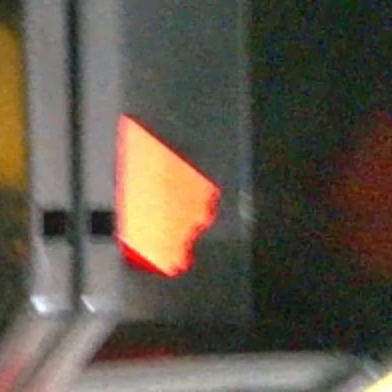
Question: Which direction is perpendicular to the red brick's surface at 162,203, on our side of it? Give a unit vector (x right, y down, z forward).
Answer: (0.63, -0.04, -0.78)

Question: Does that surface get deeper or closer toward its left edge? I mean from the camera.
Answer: Closer.

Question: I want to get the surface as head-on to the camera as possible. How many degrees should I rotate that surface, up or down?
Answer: Turn it 2° down.

